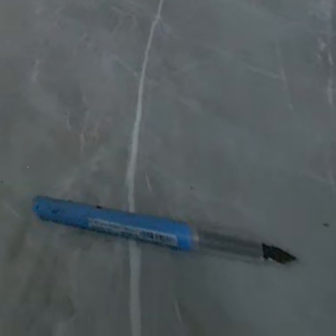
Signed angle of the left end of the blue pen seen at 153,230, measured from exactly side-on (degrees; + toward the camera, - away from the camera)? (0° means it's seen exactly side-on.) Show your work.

Ends: left 33,206; right 295,258
Axis, right to left (right, down, forward): (-1.00, -0.01, 0.01)
Result: -2

